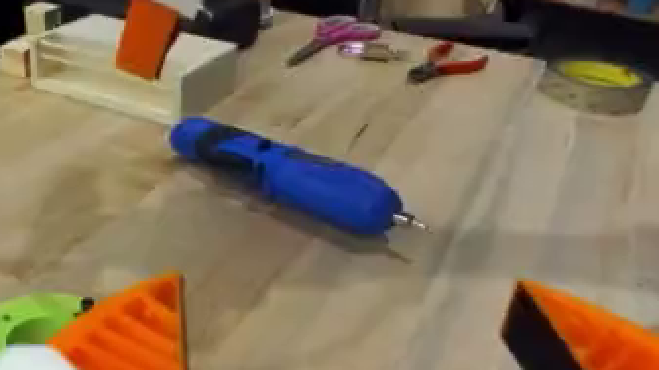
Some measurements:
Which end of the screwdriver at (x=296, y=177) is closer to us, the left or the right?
right
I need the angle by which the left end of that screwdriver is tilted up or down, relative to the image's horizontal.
up by 23 degrees
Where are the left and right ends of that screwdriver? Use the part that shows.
(x=173, y=125) and (x=424, y=231)
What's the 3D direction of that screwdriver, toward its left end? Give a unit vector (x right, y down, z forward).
(-0.83, -0.36, 0.43)
